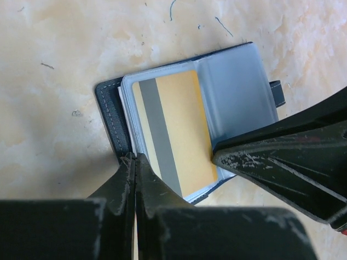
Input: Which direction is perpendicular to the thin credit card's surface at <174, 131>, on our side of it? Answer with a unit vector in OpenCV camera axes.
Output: [0.59, -0.01, -0.81]
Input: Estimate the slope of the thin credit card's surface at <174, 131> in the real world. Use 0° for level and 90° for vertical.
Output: 1°
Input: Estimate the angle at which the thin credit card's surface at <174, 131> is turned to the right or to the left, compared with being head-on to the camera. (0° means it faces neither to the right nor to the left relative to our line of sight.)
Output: to the right by 36°
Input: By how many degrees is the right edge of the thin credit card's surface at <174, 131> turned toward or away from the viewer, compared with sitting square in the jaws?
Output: away from the viewer by 27°
